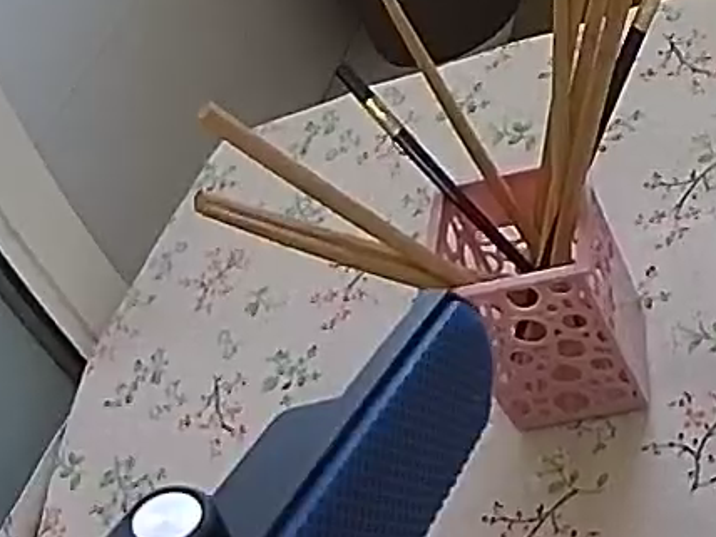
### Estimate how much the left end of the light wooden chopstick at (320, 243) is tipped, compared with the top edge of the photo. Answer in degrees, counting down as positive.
-18

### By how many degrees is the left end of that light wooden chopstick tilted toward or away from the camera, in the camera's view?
36° toward.

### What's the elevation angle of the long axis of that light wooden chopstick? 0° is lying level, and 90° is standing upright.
57°.

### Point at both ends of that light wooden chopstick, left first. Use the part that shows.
(194, 199) and (449, 283)

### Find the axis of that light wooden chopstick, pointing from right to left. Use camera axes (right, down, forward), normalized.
[-0.77, -0.20, -0.61]

